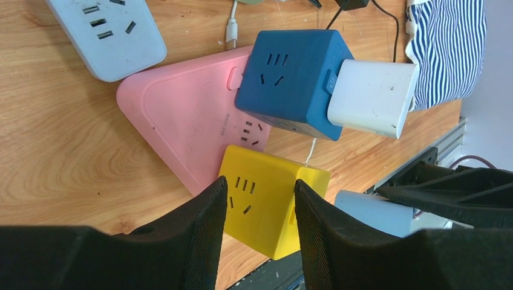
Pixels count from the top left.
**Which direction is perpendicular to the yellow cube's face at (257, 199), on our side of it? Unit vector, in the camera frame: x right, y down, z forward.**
x=-0.54, y=-0.15, z=-0.83

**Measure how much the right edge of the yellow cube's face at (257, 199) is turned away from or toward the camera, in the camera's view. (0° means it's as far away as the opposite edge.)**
toward by 32 degrees

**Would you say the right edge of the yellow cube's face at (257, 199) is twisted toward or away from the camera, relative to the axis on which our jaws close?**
toward

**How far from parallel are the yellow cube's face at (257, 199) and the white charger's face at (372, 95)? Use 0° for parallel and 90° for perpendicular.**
1 degree

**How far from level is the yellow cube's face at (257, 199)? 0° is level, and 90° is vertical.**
74 degrees

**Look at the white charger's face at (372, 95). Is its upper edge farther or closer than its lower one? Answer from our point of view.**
farther

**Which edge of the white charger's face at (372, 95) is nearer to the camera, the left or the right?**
right

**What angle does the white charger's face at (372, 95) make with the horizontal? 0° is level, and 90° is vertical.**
73 degrees

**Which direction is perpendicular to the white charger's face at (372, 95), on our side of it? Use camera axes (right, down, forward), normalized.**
x=-0.53, y=-0.14, z=-0.84

